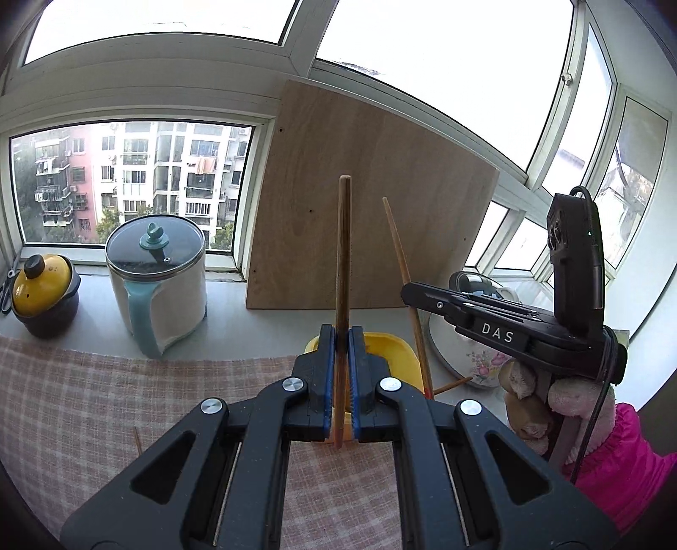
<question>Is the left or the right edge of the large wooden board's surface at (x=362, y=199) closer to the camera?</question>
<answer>The left edge.</answer>
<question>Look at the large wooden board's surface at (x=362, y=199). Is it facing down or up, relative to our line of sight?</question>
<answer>Down.</answer>
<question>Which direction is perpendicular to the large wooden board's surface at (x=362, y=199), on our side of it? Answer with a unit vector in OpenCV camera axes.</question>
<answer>[0.36, 0.51, -0.78]</answer>
